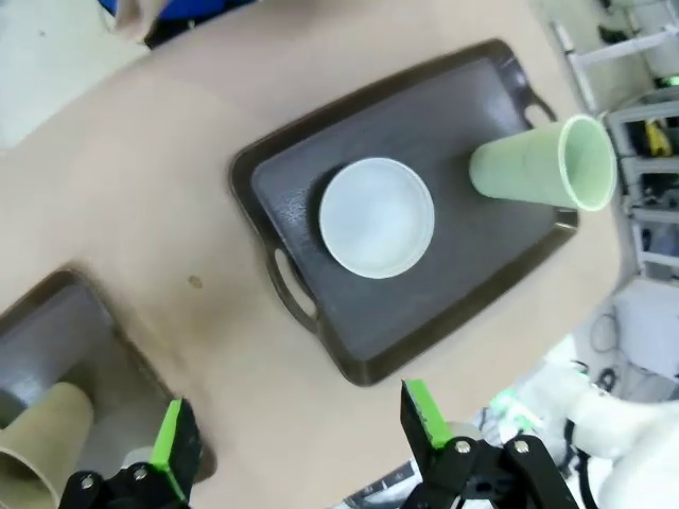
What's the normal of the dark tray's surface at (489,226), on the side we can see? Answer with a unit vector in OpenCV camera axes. (0.25, 0.11, -0.96)
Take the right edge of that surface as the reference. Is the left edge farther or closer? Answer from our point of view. Closer
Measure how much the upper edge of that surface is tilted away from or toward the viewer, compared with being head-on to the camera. Toward by 4 deg
